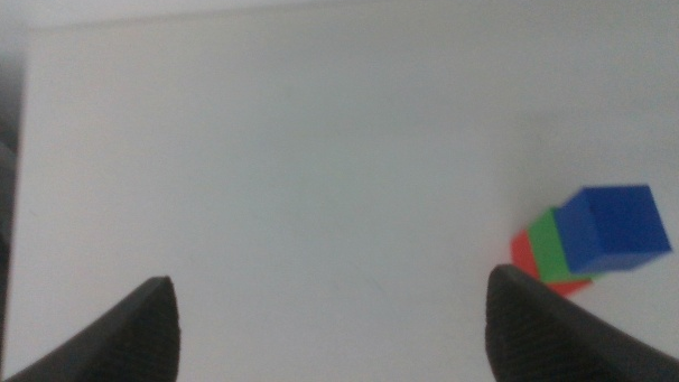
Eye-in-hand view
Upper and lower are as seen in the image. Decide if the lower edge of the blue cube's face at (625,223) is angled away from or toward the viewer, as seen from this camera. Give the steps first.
Normal (right, down, forward): (0.02, -0.38, -0.93)
Result: toward the viewer
